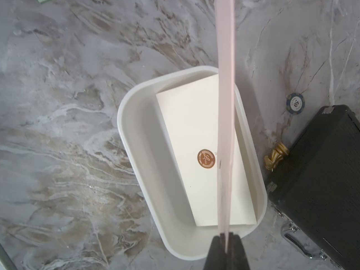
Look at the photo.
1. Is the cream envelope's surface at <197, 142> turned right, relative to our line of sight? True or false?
false
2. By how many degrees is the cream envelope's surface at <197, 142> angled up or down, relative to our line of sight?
18° down
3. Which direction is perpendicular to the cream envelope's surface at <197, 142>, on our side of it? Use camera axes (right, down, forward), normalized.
[-0.47, 0.26, -0.85]
